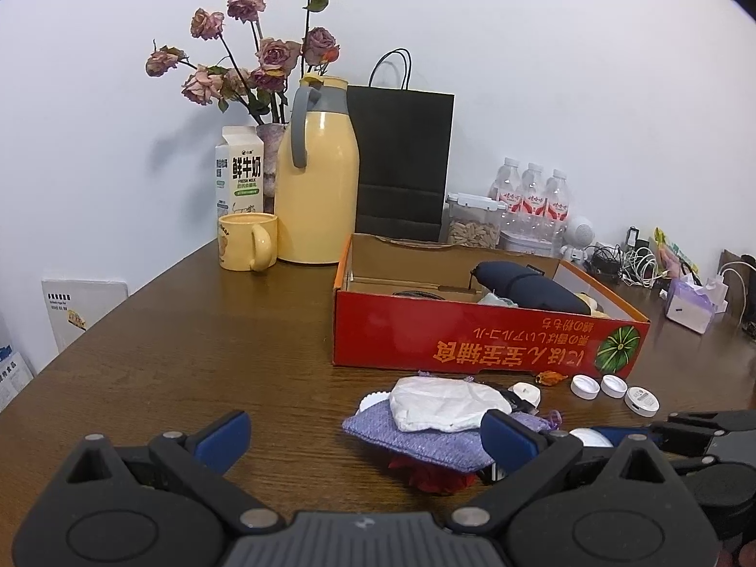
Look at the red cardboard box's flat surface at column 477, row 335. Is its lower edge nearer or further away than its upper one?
Further away.
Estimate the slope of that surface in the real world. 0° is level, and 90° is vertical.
88°.
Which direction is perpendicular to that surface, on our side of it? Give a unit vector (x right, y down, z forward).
[0.02, 0.38, -0.93]
